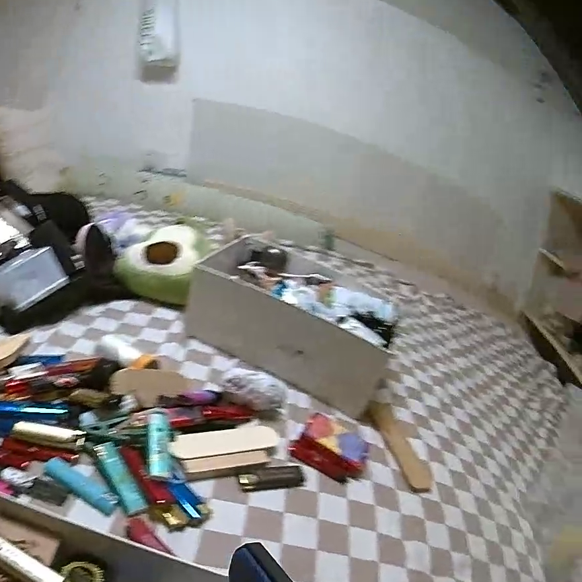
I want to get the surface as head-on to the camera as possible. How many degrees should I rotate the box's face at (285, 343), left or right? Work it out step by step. Normal (right, down, forward): [-0.22, 0.26, -0.94]
Result: Turn it 15 degrees right
